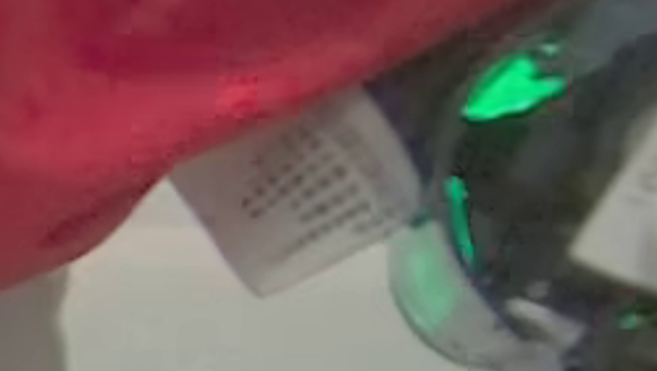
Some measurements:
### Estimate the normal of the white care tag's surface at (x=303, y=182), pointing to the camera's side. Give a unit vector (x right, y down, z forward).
(-0.09, 0.35, -0.93)

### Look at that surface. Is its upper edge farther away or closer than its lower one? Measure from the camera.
closer

